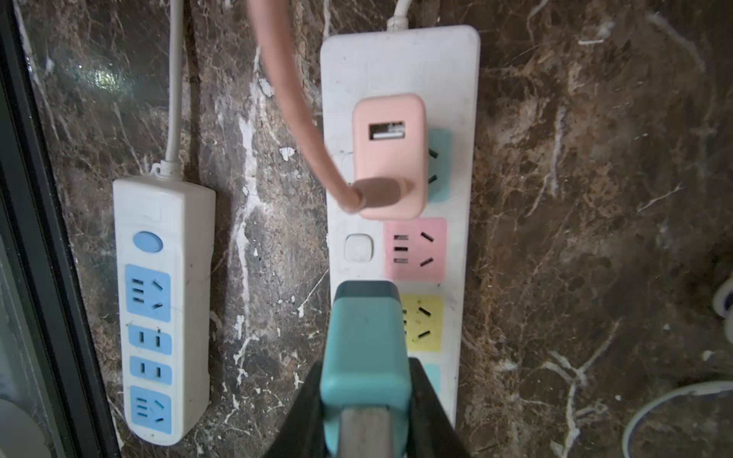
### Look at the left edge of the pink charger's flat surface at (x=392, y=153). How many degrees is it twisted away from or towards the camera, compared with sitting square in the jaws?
12 deg away from the camera

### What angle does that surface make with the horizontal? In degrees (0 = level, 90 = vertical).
4 deg

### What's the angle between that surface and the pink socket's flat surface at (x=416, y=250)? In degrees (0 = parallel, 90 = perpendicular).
4 deg

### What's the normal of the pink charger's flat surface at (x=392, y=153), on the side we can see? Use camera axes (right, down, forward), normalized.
(-0.19, 0.19, -0.96)

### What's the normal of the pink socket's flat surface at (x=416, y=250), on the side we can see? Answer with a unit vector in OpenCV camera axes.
(-0.12, 0.21, -0.97)

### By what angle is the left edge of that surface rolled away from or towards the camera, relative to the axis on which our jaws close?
8 deg away from the camera

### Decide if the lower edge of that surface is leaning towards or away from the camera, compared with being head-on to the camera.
away from the camera

